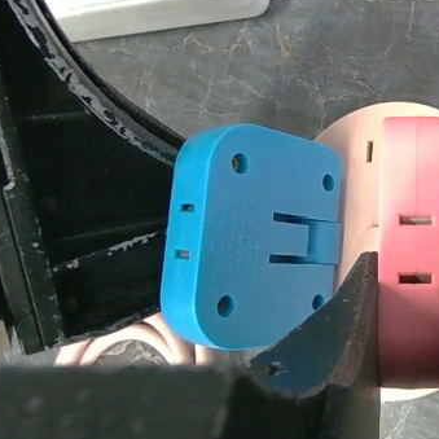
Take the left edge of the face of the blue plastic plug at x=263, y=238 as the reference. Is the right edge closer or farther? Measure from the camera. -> Farther
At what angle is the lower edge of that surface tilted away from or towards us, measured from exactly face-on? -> 0°
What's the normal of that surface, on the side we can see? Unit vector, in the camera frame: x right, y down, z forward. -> [0.61, -0.02, -0.79]
